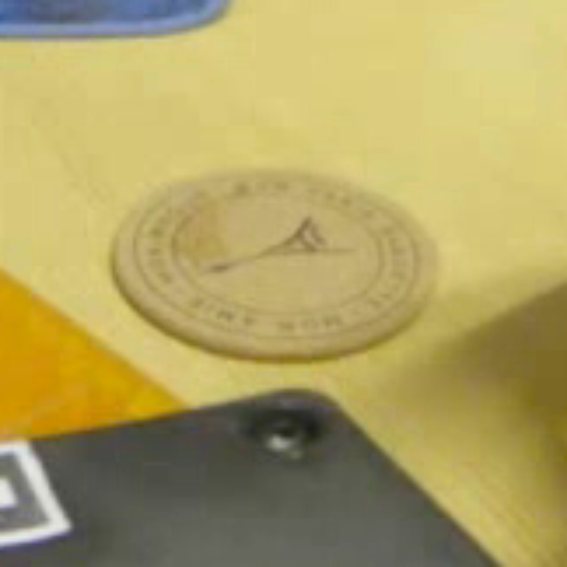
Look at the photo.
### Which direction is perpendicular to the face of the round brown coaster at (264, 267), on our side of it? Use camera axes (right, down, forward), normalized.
x=0.24, y=-0.72, z=-0.65

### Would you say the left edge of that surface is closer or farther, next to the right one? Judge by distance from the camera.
closer

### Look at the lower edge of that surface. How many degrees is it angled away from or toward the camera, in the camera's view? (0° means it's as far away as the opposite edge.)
toward by 49 degrees

